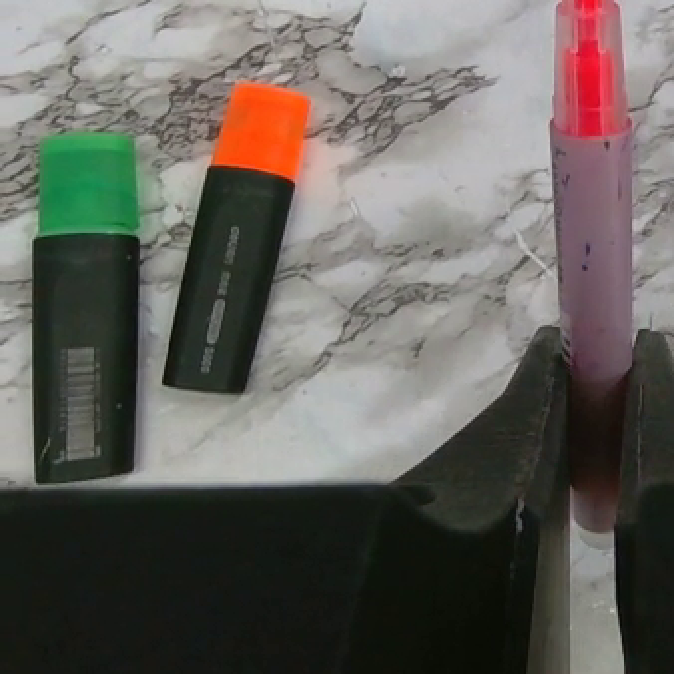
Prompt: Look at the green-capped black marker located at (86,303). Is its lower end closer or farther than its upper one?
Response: closer

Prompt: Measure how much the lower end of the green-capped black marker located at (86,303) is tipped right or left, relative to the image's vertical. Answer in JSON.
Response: {"direction": "left", "degrees": 1}

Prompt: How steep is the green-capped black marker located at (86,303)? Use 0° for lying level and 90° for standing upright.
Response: 3°

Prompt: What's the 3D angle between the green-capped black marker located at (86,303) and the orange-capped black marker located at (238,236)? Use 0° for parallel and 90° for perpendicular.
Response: 14°

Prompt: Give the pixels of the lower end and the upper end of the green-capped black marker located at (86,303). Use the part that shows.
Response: (84,479) and (89,132)

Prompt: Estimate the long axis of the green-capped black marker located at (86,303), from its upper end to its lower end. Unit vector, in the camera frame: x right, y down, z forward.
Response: [0.07, 0.99, -0.13]

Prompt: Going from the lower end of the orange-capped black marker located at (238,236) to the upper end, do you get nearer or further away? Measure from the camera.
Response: further away

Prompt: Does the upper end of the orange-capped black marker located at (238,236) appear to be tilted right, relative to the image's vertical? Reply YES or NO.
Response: YES

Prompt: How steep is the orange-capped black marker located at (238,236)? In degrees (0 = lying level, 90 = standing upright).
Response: 3°

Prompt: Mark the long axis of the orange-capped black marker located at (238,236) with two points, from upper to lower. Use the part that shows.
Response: (277,86) and (199,390)

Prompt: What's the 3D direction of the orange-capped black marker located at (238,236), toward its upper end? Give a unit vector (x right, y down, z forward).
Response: [0.18, -0.98, 0.12]

